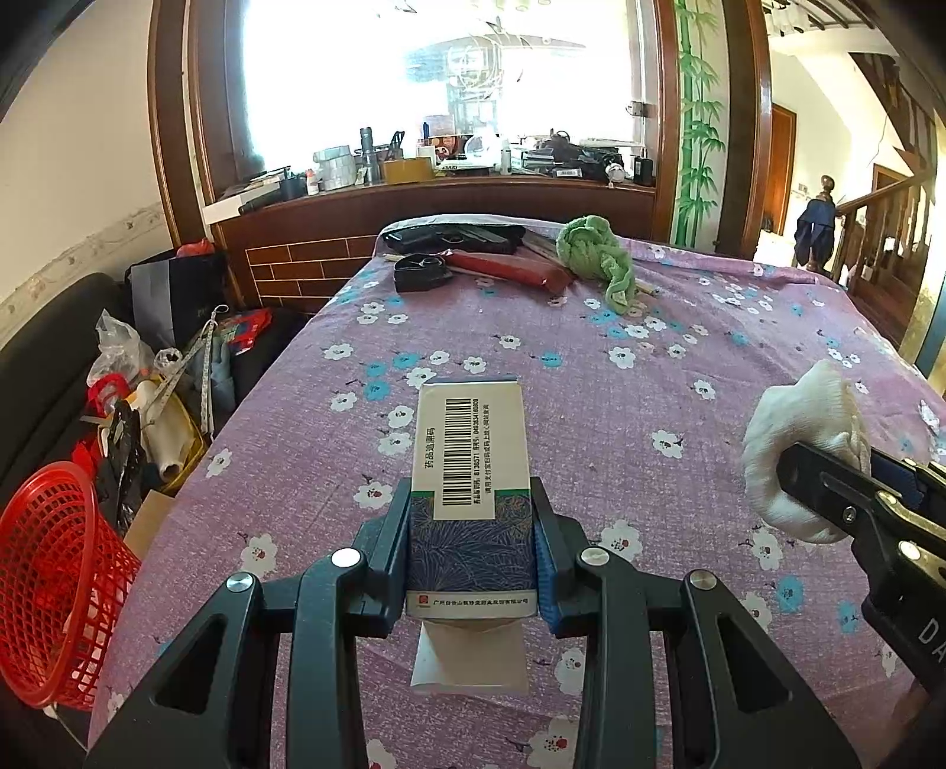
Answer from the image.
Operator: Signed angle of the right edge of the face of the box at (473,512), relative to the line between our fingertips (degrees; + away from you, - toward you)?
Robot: -2
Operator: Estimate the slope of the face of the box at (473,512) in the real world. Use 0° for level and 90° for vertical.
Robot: 14 deg.
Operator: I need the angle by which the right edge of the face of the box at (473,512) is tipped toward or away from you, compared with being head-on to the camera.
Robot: 1 deg toward.
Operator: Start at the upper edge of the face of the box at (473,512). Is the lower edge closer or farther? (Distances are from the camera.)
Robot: Closer.
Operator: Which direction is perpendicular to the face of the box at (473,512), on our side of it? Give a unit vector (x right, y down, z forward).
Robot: x=-0.02, y=-0.61, z=-0.79
